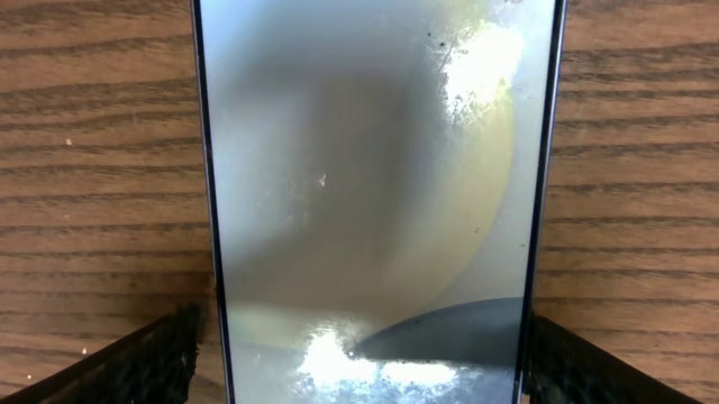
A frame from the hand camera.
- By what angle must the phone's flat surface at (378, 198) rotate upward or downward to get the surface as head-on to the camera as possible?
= Turn it upward by 11 degrees.
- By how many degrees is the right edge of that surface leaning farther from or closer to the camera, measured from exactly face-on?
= 0 degrees.
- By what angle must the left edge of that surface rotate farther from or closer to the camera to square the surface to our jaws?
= Turn it closer to the camera by 2 degrees.
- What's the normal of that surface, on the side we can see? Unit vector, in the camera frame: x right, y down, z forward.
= x=-0.04, y=0.21, z=-0.98
